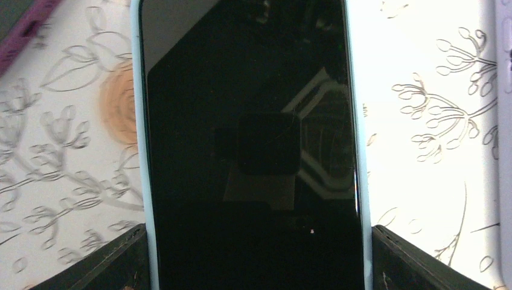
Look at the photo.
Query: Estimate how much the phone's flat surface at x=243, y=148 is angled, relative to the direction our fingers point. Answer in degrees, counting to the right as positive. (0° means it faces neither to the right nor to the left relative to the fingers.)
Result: 1
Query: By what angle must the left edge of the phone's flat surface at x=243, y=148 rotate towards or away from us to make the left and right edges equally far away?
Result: turn it 3° towards us
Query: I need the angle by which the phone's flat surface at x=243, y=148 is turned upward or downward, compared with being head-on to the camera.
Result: 1° upward
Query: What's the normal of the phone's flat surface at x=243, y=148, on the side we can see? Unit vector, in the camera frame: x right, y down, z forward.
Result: x=-0.01, y=-0.03, z=-1.00
